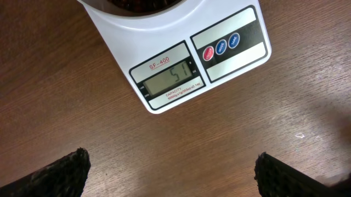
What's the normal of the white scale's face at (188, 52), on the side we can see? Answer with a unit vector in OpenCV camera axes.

x=0.03, y=0.37, z=-0.93

